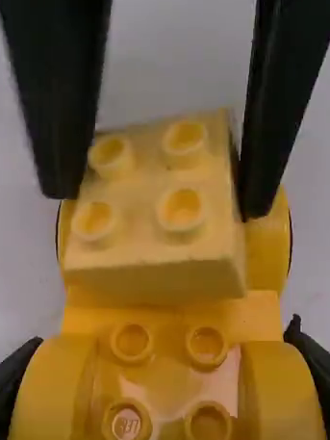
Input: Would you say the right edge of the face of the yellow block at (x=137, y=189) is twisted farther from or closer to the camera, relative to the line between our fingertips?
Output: Closer.
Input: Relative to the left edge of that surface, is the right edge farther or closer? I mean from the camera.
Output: Closer.
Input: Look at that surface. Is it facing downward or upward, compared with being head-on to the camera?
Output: Up.
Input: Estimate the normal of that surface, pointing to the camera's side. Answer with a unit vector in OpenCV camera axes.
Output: (-0.22, -0.50, -0.84)
